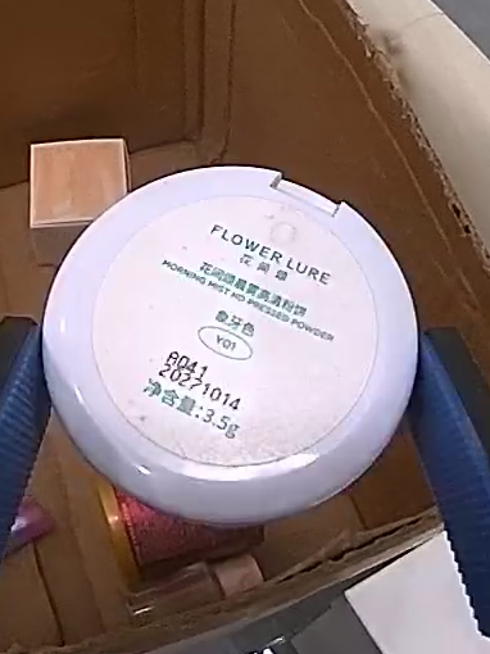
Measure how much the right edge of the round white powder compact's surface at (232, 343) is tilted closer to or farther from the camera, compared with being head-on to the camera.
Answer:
Closer to the camera by 1 degree.
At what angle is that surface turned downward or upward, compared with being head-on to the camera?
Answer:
Upward by 17 degrees.
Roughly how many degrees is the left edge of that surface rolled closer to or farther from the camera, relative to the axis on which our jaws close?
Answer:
Farther from the camera by 2 degrees.
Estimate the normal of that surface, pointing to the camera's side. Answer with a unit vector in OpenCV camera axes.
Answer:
x=0.00, y=-0.31, z=-0.95
